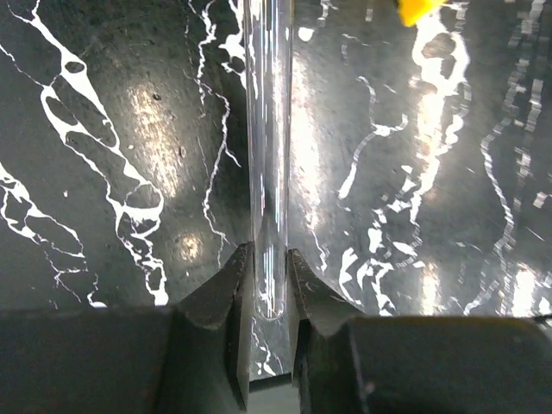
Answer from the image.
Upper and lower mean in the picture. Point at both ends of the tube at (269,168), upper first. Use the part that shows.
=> (269,0) and (270,319)
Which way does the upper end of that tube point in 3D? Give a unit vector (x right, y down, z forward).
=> (0.01, -0.87, -0.49)
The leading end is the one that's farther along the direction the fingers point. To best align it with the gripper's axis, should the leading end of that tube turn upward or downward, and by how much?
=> turn it downward by 70°
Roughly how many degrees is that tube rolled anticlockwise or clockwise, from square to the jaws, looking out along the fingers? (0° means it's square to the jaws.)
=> 0°
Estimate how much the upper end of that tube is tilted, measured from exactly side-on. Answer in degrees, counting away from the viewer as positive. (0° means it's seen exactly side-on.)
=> -28
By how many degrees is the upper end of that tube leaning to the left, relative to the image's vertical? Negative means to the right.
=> 0
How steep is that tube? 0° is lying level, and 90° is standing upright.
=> 7°
